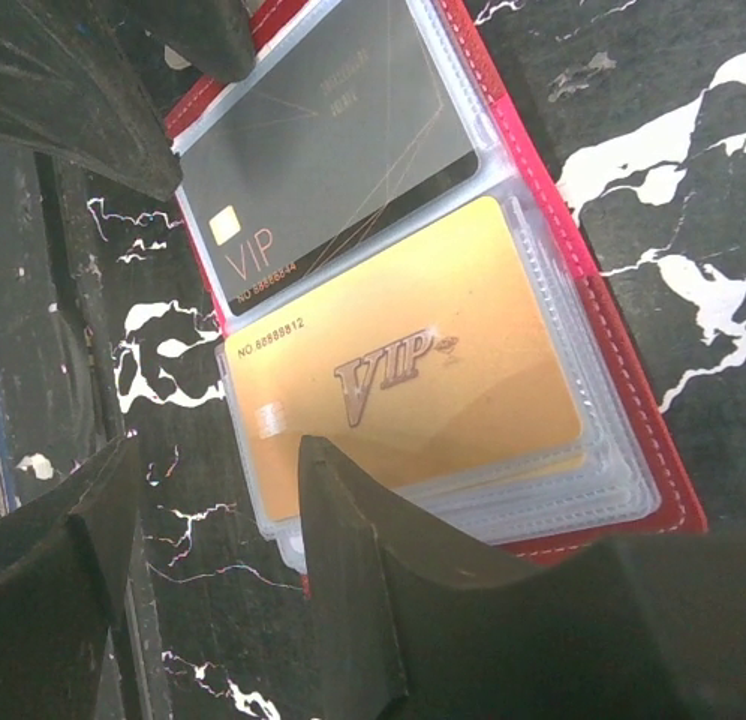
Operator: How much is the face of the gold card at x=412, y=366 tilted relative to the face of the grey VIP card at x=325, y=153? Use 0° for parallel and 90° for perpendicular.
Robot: 8 deg
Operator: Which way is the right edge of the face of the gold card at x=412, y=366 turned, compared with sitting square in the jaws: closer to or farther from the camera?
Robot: Closer
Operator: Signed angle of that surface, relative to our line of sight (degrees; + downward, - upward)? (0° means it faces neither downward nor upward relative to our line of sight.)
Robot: 3
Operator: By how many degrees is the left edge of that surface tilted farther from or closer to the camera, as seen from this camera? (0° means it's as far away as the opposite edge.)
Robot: 28 deg farther
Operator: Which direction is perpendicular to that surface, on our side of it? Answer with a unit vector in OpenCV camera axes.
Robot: [-0.52, 0.04, -0.85]
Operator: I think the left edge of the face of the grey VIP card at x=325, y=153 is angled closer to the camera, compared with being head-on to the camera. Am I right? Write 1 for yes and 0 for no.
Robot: 0
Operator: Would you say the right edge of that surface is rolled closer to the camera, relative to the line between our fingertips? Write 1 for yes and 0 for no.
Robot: 1
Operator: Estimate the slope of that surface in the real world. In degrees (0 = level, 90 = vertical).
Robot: 7 deg
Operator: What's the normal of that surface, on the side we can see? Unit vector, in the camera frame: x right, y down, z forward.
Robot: [-0.53, 0.18, -0.83]
